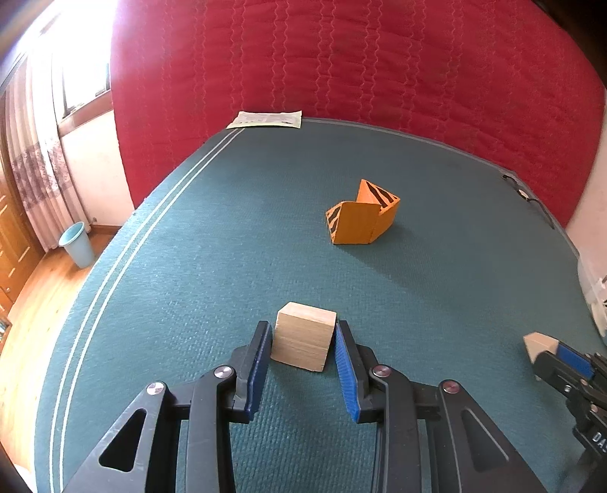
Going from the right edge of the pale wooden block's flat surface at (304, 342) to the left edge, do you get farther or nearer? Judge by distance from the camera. Farther
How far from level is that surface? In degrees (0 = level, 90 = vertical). 49 degrees
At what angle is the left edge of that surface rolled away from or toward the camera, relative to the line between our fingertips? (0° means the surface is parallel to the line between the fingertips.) Away by 11 degrees
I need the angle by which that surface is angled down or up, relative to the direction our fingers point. Up by 8 degrees
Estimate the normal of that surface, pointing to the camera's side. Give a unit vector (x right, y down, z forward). [-0.20, 0.03, -0.98]
